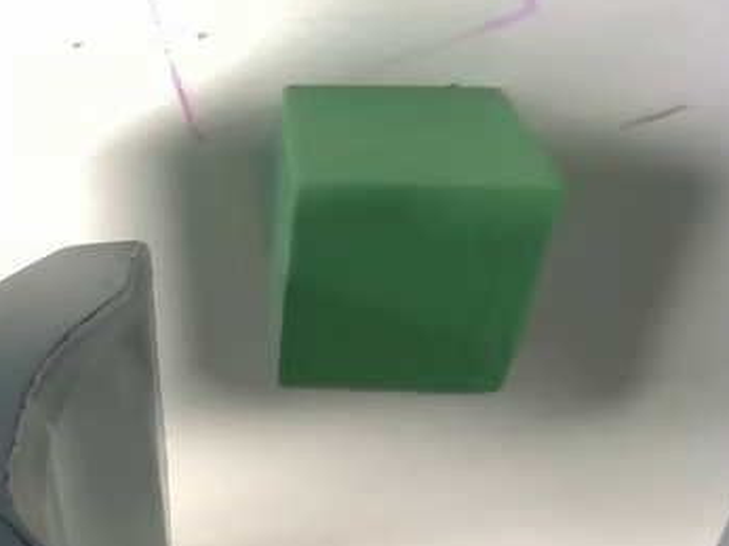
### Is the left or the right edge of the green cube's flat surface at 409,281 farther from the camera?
right

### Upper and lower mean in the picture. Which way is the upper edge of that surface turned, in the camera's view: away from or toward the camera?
toward

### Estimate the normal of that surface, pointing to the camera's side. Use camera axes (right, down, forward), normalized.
[0.11, 0.52, -0.85]

